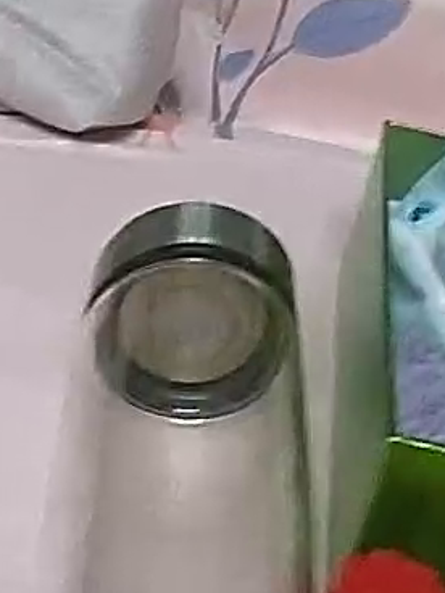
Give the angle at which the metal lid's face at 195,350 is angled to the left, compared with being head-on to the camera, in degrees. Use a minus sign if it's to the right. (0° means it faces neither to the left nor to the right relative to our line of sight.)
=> 8
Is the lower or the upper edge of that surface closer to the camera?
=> upper
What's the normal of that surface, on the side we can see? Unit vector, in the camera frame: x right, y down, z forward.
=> x=-0.09, y=0.59, z=-0.80
